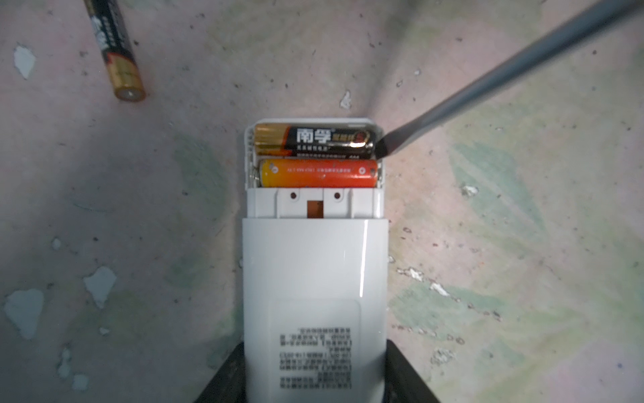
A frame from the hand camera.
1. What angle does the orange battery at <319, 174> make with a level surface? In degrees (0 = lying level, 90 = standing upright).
1 deg.
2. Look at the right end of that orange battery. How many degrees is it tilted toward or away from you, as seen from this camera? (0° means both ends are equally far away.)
Away by 2 deg.
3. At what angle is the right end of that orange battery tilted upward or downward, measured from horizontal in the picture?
Down by 1 deg.
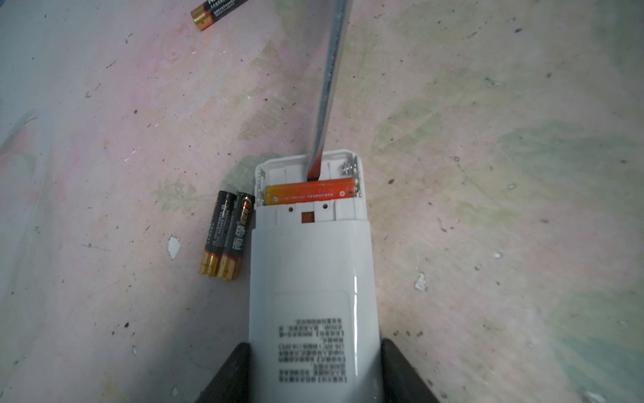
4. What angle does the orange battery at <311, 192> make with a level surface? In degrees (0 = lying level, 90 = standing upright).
11 deg.
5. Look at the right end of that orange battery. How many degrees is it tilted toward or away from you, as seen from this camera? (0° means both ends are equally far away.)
Toward by 4 deg.
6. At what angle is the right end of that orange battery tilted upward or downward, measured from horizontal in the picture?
Up by 6 deg.
